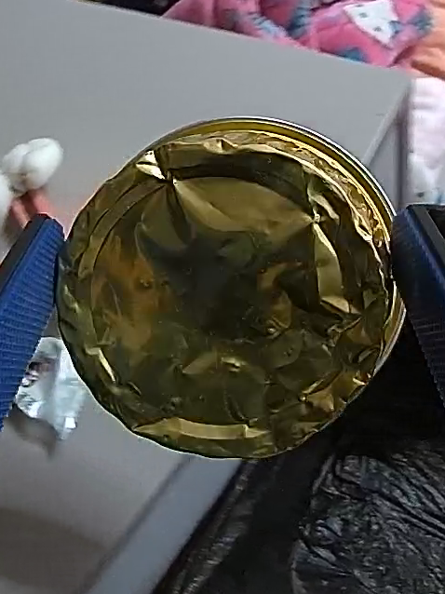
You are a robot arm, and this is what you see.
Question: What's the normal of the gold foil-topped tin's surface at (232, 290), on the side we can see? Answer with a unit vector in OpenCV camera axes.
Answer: (-0.15, 0.28, -0.95)

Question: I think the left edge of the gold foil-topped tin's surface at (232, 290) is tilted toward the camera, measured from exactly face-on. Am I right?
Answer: No.

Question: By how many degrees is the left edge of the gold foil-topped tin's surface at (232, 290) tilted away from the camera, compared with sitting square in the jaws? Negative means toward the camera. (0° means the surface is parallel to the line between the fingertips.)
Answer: 8

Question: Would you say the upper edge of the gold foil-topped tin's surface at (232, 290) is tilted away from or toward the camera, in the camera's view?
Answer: Toward the camera.

